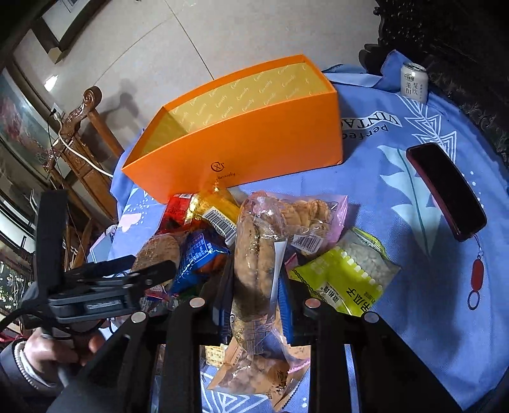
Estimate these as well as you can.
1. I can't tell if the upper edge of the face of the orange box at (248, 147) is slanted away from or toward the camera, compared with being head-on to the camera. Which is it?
toward
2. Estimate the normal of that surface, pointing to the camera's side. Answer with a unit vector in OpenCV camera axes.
(-0.02, 0.84, -0.55)
